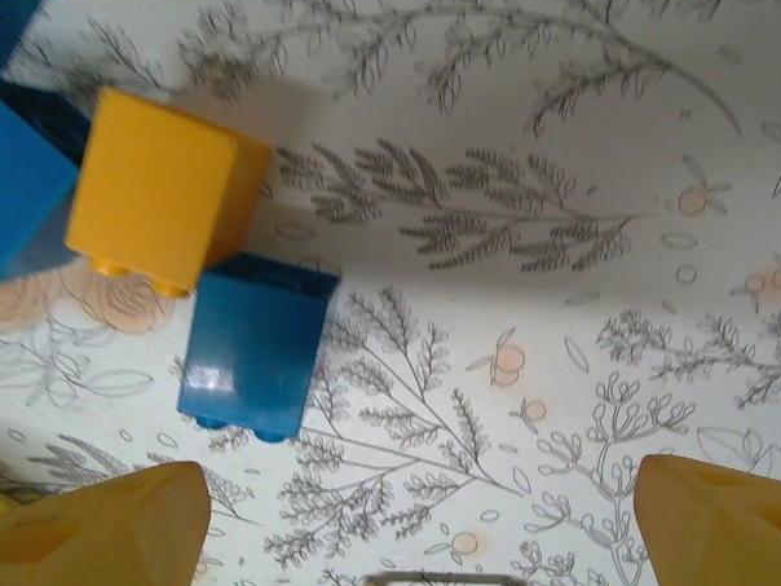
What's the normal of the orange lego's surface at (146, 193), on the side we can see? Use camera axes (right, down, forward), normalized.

x=0.01, y=0.23, z=-0.97

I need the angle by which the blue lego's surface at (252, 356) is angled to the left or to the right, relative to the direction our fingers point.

3° to the right.

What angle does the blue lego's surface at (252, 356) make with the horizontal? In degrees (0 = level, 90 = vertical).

1°.

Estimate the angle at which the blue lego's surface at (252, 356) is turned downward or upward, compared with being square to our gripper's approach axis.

12° upward.

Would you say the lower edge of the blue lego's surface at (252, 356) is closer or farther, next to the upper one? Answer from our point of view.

Farther.

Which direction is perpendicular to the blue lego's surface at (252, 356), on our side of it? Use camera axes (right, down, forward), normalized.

x=0.00, y=0.23, z=-0.97

